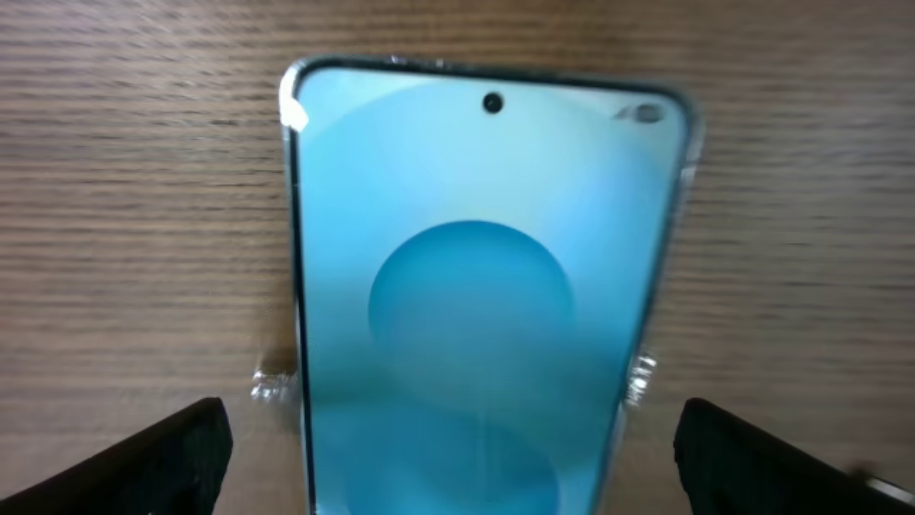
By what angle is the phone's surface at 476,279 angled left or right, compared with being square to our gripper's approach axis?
0 deg
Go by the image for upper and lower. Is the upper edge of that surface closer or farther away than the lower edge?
closer
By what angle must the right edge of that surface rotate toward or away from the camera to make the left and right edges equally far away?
turn it 2 deg toward the camera
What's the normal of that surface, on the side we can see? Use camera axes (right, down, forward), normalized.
x=0.00, y=0.37, z=-0.93
